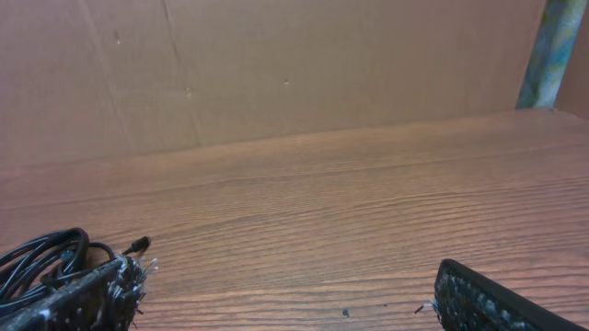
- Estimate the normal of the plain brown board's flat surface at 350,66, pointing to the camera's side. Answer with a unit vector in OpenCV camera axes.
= x=0.05, y=0.48, z=-0.88
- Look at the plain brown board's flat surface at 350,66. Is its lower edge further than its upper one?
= yes
